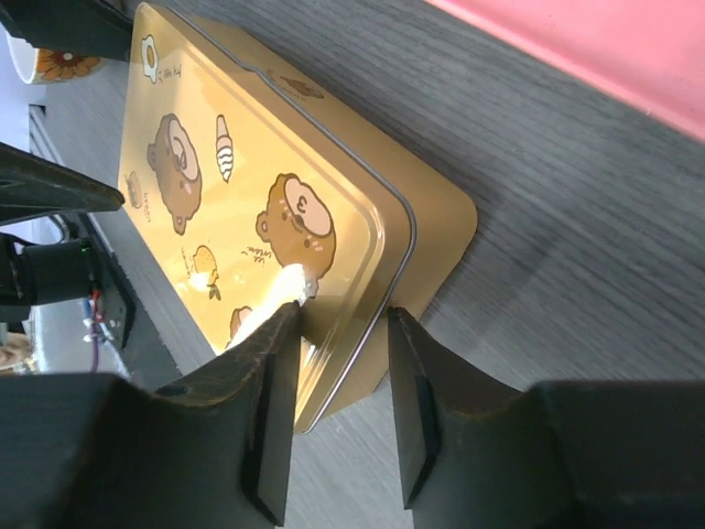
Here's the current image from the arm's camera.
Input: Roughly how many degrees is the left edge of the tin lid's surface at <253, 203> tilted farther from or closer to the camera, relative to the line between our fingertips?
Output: 44° farther
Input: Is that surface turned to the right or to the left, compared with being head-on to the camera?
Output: left
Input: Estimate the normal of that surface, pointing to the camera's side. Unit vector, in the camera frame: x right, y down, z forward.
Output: (-0.70, 0.14, -0.70)
